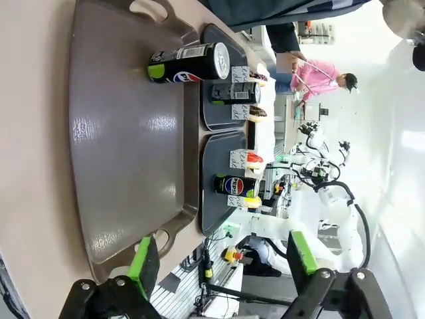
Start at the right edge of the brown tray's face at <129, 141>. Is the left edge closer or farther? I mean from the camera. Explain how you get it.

Normal (right, down, forward): x=0.91, y=0.08, z=-0.41
Result: closer

